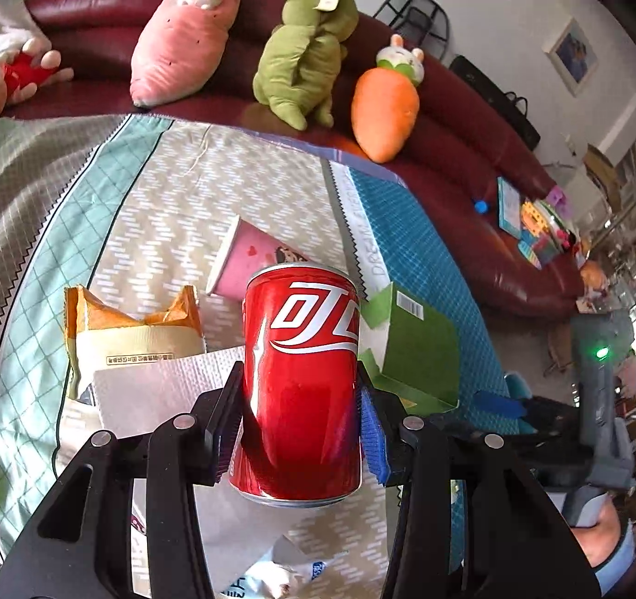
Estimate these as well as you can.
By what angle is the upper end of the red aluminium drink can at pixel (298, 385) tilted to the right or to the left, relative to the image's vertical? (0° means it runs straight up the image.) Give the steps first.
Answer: Ends: upper (302, 262); lower (293, 507)
Result: Right by 2 degrees
